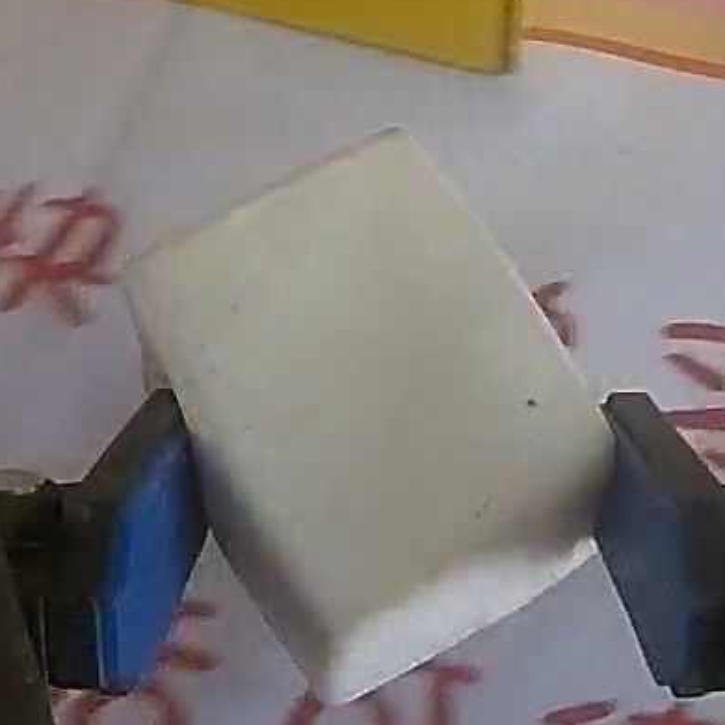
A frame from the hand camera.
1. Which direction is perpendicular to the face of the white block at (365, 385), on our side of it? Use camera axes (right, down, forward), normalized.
(-0.02, -0.47, -0.88)
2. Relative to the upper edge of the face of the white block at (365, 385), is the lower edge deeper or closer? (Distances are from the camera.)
closer
